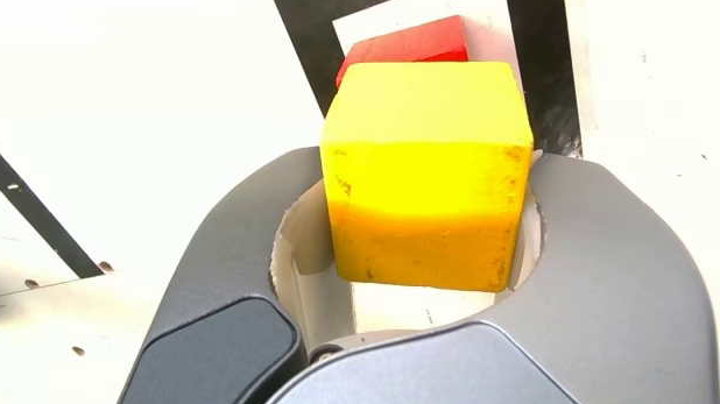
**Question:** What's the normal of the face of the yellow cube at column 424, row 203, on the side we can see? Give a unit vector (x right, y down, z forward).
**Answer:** x=-0.16, y=0.50, z=-0.85

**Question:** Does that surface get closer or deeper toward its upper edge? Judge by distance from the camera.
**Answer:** Closer.

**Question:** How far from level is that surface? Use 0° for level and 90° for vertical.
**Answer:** 5°.

